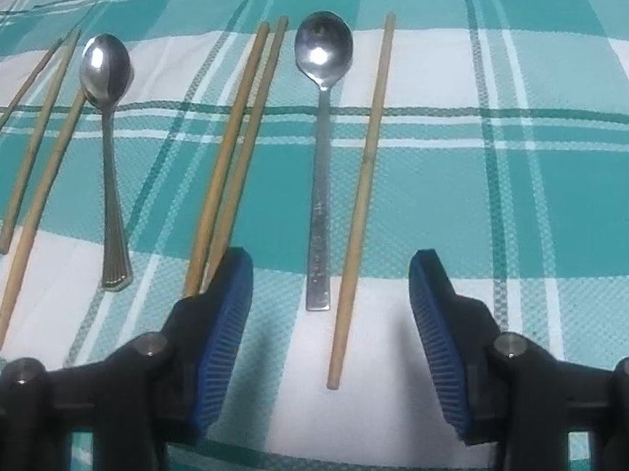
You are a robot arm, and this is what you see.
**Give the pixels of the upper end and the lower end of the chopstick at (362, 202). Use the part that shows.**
(390, 13) and (329, 389)

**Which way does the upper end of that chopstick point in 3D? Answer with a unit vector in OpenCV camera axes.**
x=0.19, y=-0.85, z=0.49

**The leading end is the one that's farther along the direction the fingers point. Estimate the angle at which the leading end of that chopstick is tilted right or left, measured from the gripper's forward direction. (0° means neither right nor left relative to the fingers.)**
12° right

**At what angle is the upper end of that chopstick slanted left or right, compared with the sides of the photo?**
9° right

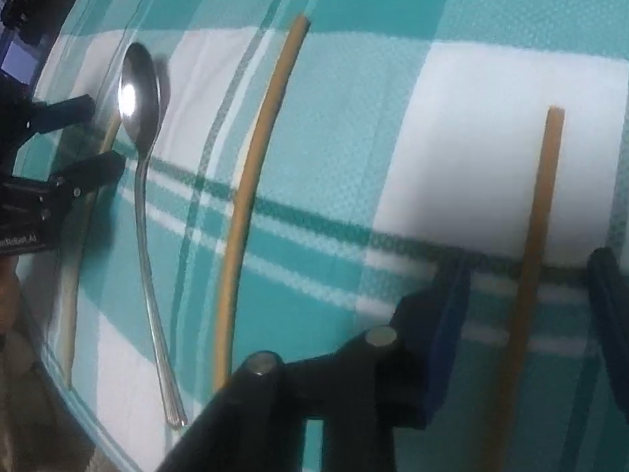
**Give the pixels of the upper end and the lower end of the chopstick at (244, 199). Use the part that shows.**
(305, 15) and (222, 391)

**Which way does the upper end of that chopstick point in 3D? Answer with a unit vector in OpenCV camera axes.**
x=0.21, y=-0.98, z=0.01

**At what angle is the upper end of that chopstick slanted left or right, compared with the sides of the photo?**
12° right

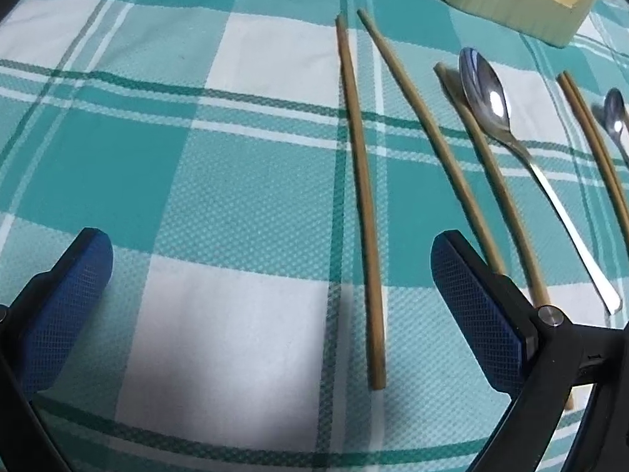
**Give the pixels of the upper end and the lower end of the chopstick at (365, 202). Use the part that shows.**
(337, 14) and (378, 390)

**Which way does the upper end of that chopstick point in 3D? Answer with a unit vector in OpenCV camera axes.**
x=-0.03, y=-0.93, z=0.36

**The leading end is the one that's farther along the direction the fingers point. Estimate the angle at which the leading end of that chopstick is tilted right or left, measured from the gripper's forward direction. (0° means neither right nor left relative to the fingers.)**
2° right

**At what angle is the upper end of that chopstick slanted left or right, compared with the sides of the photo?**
6° left

